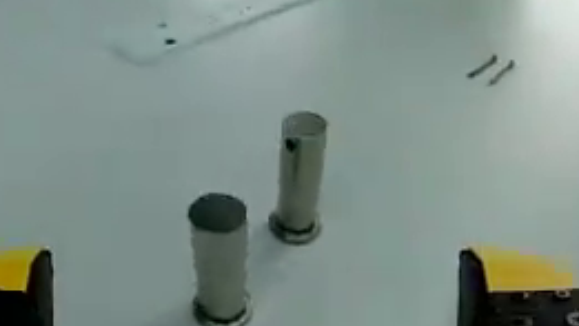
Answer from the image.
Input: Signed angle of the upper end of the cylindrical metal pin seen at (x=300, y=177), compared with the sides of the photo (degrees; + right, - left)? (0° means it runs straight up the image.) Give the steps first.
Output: Ends: upper (x=305, y=111); lower (x=294, y=243)
Result: 5
